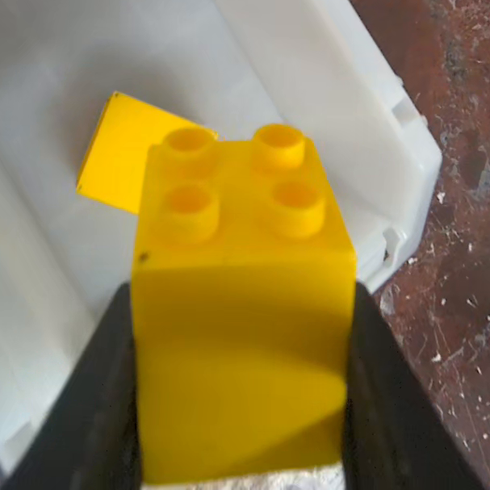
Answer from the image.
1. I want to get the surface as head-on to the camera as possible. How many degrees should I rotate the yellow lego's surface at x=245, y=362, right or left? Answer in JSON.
{"turn": "left", "degrees": 7}
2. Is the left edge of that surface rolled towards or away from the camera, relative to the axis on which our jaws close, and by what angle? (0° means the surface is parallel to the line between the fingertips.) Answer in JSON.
{"direction": "towards", "degrees": 4}
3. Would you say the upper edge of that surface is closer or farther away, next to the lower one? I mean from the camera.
Closer.
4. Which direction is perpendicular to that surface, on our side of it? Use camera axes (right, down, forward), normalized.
(0.08, 0.57, -0.82)
